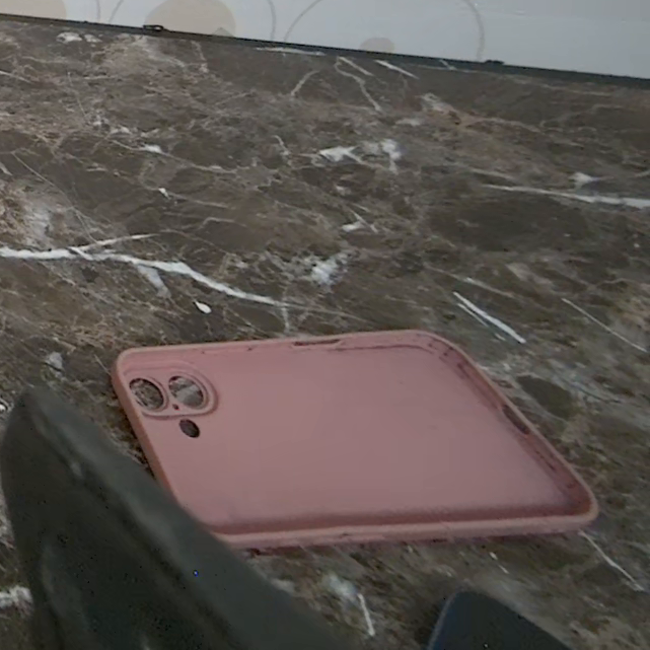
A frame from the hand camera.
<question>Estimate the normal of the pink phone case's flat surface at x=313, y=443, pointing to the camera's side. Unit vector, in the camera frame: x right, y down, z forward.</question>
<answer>x=0.39, y=-0.57, z=-0.72</answer>
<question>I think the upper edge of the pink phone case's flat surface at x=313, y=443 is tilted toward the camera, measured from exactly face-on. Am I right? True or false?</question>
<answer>False</answer>
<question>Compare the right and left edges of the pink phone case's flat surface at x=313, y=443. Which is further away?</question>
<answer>Right</answer>
